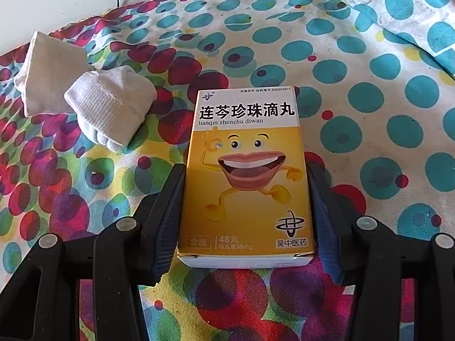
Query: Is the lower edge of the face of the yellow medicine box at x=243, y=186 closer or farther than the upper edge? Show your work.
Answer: Normal (right, down, forward): [-0.12, -0.43, -0.90]
Result: closer
